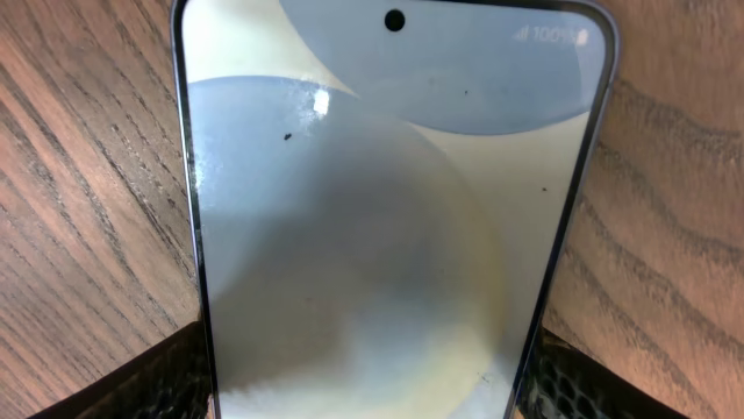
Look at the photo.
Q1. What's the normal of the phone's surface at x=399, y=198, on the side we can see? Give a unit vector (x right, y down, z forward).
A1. (-0.02, 0.33, -0.94)

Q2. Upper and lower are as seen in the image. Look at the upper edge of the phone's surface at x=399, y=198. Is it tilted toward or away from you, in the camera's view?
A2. toward me

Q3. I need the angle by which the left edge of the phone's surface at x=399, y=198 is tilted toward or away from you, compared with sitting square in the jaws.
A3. away from me by 1°

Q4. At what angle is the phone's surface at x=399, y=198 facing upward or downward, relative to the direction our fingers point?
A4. upward by 7°

